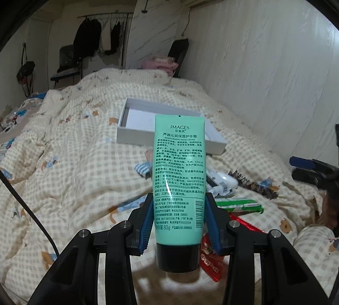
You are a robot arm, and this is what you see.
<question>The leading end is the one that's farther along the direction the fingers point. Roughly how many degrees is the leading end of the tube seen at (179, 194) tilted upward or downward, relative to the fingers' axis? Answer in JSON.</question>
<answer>{"direction": "up", "degrees": 58}</answer>
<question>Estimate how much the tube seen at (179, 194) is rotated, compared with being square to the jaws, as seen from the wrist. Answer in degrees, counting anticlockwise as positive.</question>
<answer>-3</answer>
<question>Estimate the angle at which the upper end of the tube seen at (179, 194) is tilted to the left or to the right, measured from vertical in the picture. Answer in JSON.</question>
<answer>{"direction": "right", "degrees": 3}</answer>
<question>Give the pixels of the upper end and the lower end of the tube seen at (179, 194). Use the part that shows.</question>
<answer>(182, 114) and (175, 272)</answer>
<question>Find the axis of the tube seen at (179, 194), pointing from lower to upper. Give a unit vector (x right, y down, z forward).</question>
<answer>(0.07, -0.94, 0.34)</answer>
